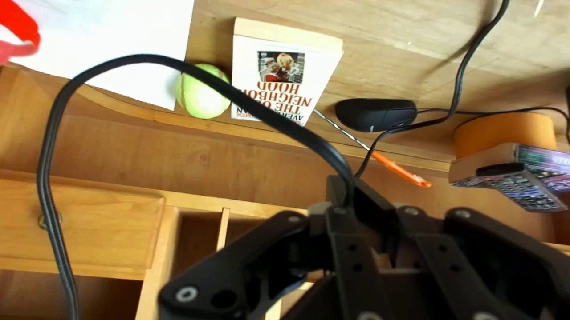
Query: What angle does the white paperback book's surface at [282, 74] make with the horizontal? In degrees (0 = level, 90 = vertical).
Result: 0°
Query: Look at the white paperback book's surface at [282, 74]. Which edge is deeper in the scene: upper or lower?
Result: lower
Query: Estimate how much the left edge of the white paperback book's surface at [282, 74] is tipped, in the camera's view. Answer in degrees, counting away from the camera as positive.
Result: 8
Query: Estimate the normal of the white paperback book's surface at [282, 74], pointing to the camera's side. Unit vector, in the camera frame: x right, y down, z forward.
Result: [-0.07, 0.94, -0.34]
